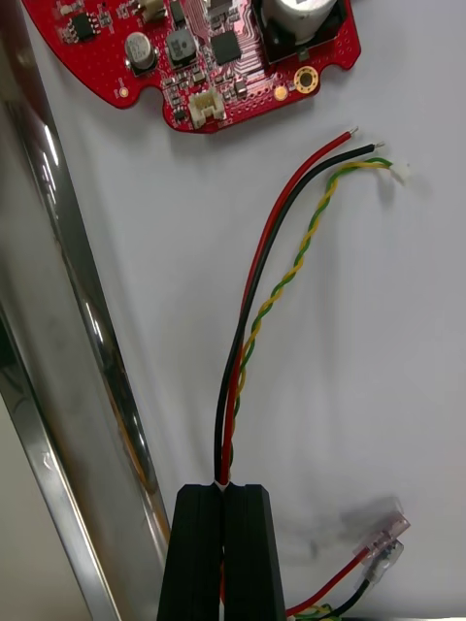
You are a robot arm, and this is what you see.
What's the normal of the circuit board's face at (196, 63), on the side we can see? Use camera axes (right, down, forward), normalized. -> x=0.02, y=0.27, z=-0.96
